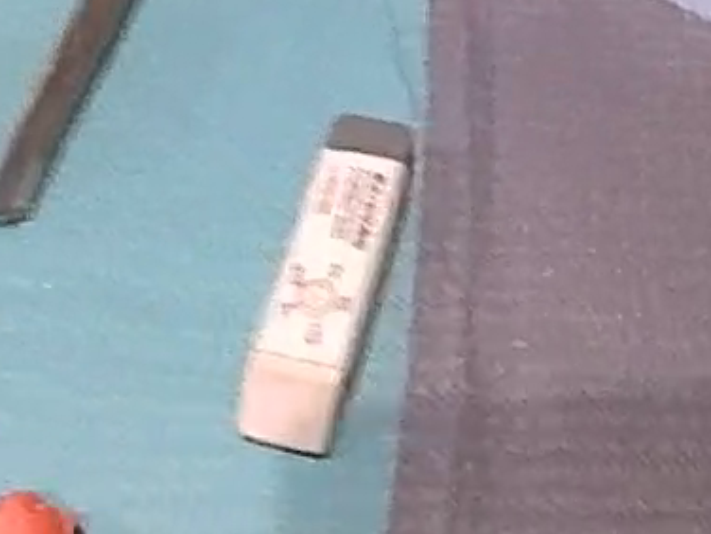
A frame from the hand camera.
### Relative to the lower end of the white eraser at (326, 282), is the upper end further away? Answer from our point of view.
Yes.

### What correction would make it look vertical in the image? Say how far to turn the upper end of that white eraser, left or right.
Turn it 17 degrees left.

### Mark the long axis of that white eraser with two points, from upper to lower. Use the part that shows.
(374, 116) and (273, 447)

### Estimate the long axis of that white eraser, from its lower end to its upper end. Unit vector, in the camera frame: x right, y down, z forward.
[0.24, -0.80, 0.55]

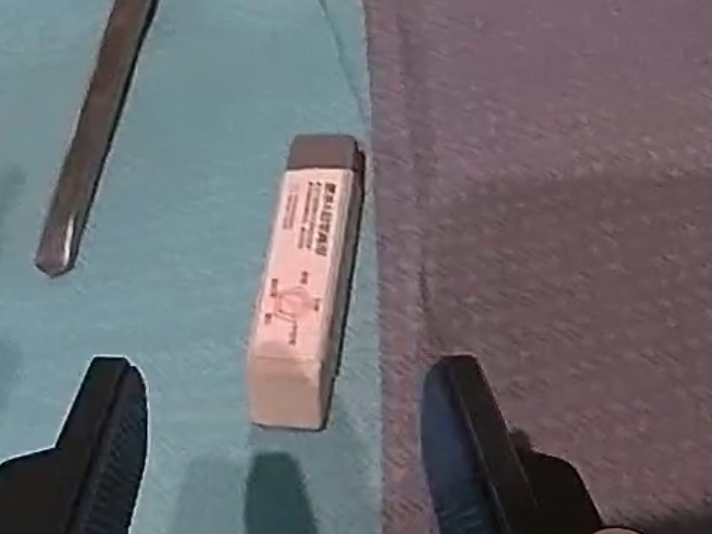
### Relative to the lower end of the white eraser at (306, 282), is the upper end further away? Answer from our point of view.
Yes.

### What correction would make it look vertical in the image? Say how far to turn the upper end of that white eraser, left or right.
Turn it 10 degrees left.

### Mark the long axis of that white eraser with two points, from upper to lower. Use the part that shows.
(331, 132) and (280, 431)

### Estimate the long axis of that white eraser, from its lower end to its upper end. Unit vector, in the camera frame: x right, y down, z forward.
[0.13, -0.90, 0.42]

